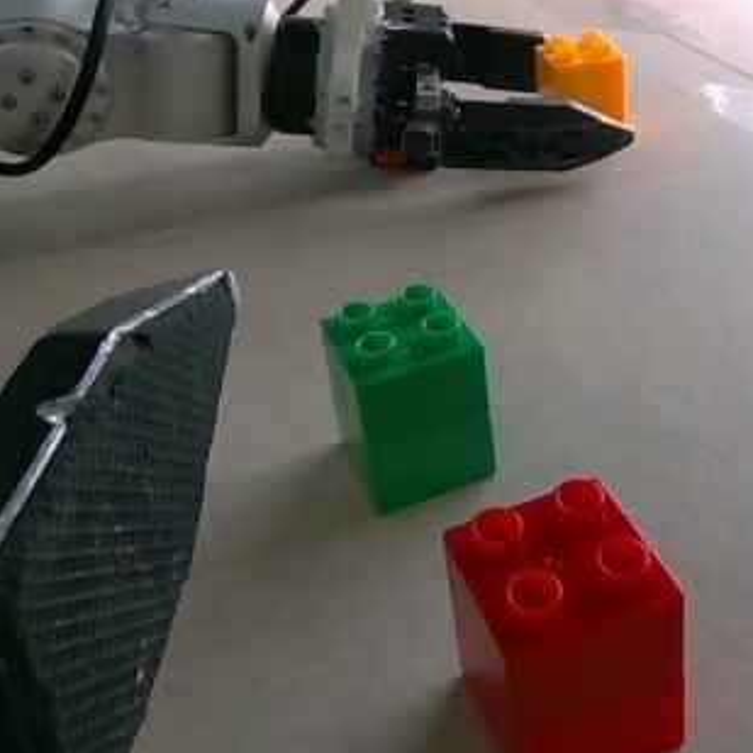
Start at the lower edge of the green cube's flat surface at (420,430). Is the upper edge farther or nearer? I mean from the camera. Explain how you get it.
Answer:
Normal (right, down, forward): x=0.26, y=0.49, z=-0.83
Result: Nearer
